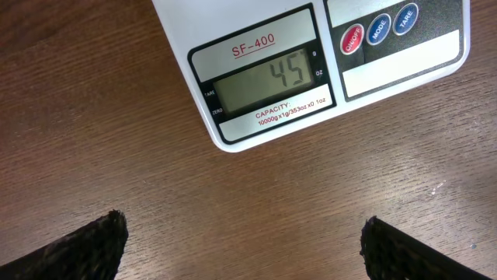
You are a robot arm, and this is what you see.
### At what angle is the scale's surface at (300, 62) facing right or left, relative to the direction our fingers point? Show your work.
Normal (right, down, forward): [0.06, 0.34, -0.94]
Fingers: [0.01, -0.44, 0.90]
Result: right by 4°

